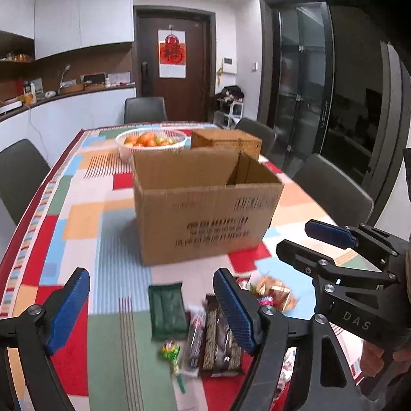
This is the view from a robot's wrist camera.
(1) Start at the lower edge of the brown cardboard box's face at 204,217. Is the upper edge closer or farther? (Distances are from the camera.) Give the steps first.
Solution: Normal (right, down, forward): [0.33, 0.60, -0.73]
Result: Closer.
